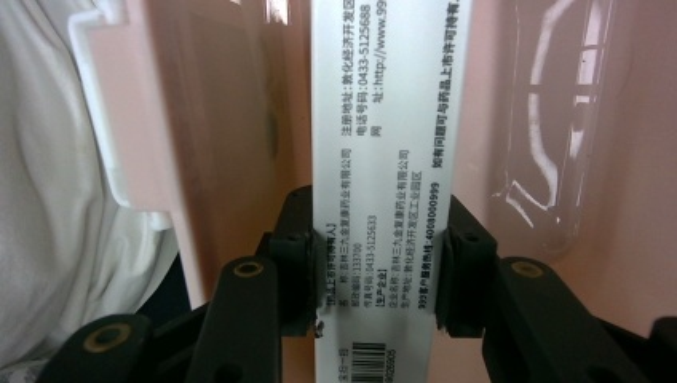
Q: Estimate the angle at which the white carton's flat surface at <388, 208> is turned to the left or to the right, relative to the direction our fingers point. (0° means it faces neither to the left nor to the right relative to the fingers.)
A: left by 1°
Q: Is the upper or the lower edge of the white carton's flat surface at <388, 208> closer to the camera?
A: upper
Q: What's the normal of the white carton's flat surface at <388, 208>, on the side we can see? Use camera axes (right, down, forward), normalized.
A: [-0.01, 0.28, -0.96]
